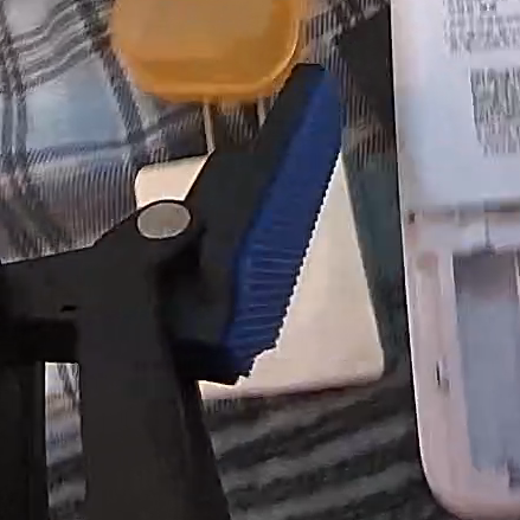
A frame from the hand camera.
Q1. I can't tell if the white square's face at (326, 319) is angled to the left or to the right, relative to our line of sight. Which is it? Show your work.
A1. Normal (right, down, forward): x=-0.28, y=-0.04, z=-0.96
Result: Left.

